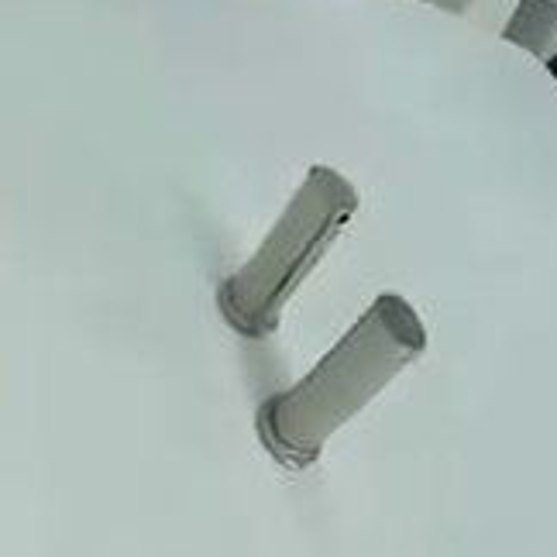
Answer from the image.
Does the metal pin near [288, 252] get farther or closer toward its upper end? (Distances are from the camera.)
Closer.
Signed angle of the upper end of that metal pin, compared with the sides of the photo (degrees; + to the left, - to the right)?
-37
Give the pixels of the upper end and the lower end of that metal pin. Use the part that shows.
[342, 179] and [231, 324]
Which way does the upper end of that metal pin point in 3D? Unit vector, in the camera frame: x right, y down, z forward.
[0.55, -0.62, -0.56]
